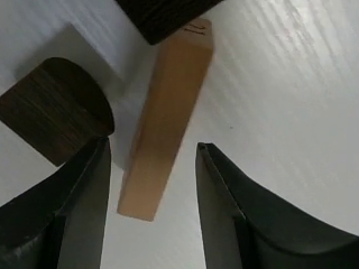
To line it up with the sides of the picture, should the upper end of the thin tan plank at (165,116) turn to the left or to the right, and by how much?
turn it 17 deg left
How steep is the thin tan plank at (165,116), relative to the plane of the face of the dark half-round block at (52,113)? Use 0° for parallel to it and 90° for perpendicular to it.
2 deg
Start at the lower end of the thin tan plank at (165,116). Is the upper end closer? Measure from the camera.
yes
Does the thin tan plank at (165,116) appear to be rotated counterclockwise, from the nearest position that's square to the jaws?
no
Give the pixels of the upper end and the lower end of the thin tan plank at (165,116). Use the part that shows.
(195,15) and (135,219)
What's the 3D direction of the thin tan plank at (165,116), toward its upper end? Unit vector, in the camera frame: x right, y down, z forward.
(0.25, -0.77, -0.58)
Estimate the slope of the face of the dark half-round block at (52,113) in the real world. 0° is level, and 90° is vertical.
1 deg
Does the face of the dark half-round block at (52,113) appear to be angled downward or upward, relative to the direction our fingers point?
up
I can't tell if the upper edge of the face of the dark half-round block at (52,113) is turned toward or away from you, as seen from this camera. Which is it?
toward
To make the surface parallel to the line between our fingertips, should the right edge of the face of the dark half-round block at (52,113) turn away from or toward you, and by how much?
turn it 3 deg away from me
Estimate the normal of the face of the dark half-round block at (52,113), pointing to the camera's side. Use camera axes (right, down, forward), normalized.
(0.00, 0.57, -0.82)
